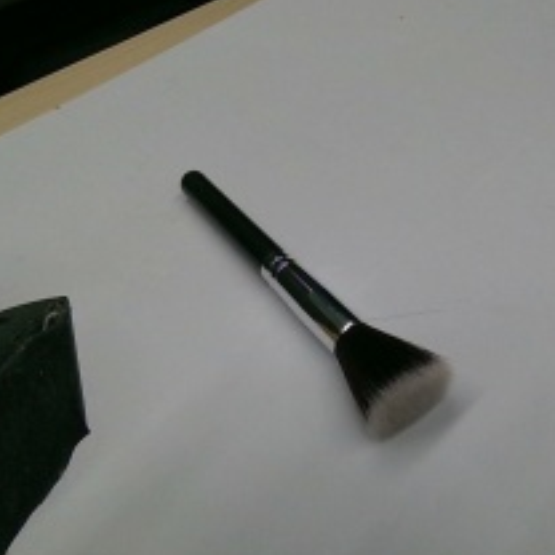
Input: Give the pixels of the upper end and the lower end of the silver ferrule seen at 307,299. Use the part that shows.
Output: 269,261 and 345,337
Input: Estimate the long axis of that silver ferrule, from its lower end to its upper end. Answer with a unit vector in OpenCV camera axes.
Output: [-0.50, -0.51, 0.70]
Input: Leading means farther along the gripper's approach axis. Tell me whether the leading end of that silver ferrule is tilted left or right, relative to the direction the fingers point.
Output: left
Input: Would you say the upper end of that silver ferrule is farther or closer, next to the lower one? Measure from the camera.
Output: farther
